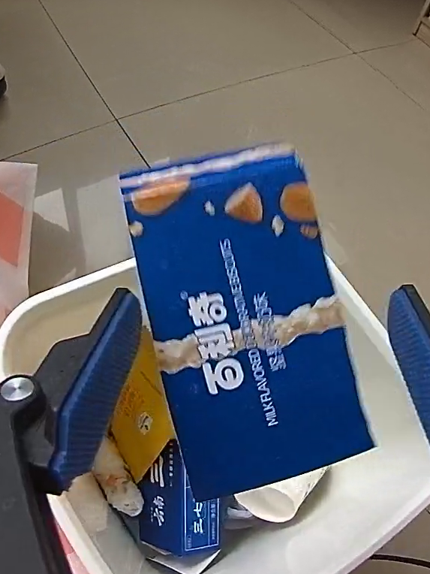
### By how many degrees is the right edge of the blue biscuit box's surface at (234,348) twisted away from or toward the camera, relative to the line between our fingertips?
7° away from the camera

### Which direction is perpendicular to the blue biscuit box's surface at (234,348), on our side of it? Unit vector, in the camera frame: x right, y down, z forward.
(0.03, -0.10, -0.99)

